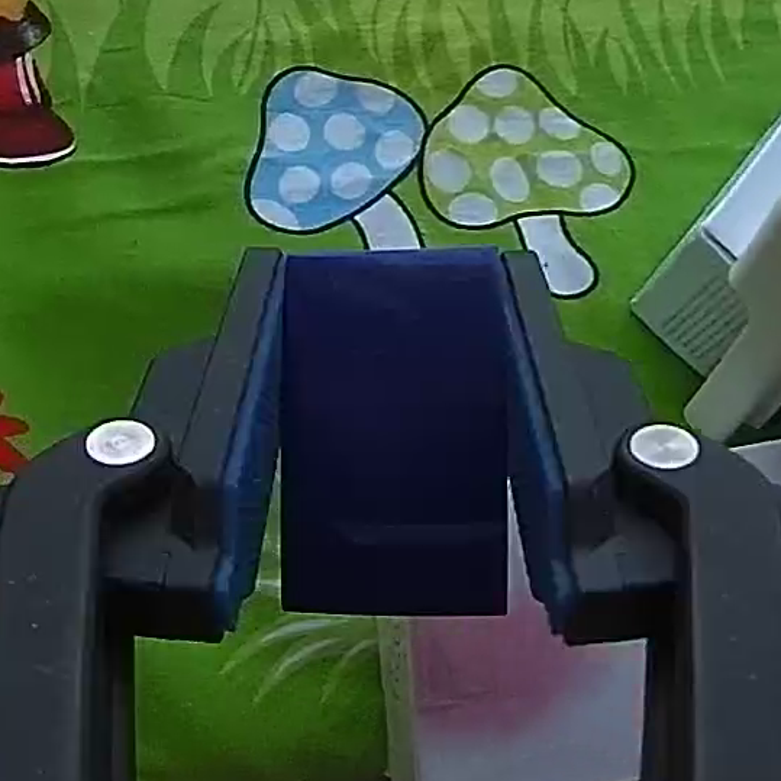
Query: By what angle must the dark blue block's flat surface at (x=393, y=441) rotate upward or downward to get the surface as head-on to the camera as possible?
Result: Turn it up by 11 degrees
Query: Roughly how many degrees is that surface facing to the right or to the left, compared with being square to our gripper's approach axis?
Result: Left by 2 degrees
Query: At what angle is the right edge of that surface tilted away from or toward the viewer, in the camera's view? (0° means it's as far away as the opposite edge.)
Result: Toward by 1 degree
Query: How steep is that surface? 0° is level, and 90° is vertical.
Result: 25 degrees
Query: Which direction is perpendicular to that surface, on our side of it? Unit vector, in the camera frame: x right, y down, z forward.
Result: [-0.01, 0.13, -0.99]
